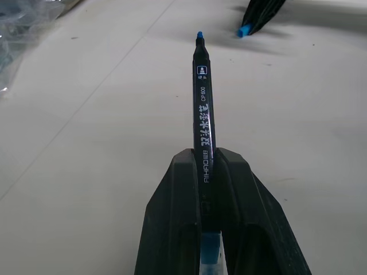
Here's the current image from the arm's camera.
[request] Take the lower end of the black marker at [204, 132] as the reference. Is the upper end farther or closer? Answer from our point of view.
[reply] Farther.
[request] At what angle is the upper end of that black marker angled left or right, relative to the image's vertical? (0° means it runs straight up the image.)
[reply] 2 degrees left.
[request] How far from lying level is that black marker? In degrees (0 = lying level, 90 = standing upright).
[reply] 9 degrees.
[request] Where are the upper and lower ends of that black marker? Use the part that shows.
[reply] [200, 31] and [207, 231]
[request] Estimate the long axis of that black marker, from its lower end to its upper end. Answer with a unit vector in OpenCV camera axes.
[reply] x=0.01, y=-0.90, z=0.43
